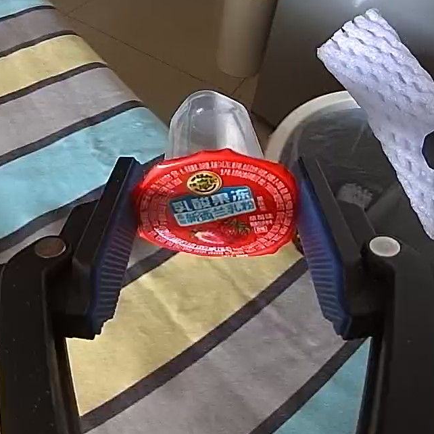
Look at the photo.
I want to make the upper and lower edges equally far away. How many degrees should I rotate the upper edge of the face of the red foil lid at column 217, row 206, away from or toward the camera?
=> turn it 35 degrees away from the camera
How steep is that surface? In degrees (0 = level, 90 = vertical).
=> 66 degrees
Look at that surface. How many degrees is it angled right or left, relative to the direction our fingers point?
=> 1 degree left
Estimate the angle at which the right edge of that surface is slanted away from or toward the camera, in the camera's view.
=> 0 degrees
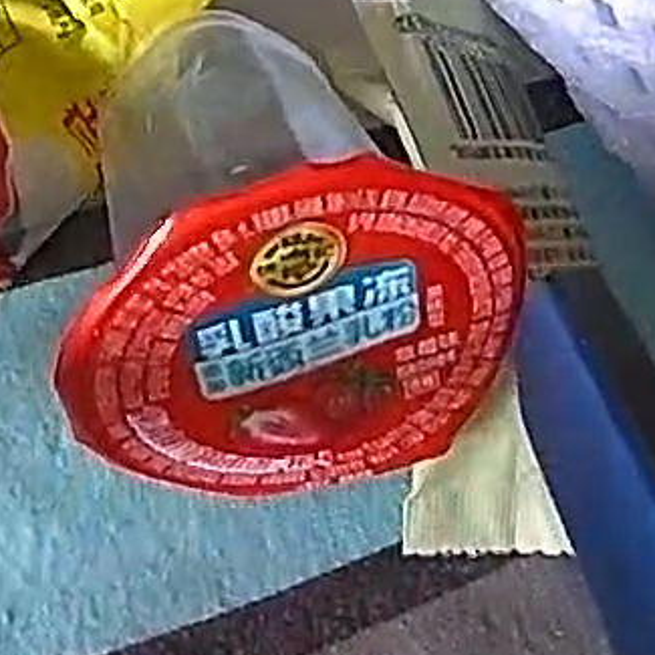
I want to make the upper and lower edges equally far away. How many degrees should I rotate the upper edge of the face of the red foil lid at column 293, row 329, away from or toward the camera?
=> turn it 40 degrees away from the camera
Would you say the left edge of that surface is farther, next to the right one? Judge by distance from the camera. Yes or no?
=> no
